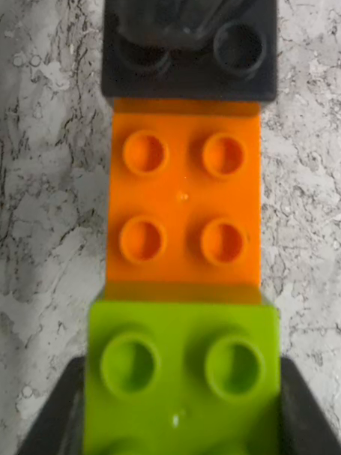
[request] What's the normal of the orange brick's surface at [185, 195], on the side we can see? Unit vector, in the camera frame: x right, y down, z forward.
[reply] (0.01, 0.08, -1.00)
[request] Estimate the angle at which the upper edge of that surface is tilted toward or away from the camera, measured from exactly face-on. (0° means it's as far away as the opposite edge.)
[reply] toward the camera by 1°
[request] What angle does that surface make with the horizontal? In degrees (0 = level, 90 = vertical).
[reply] 2°
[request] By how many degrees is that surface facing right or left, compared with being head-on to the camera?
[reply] right by 2°
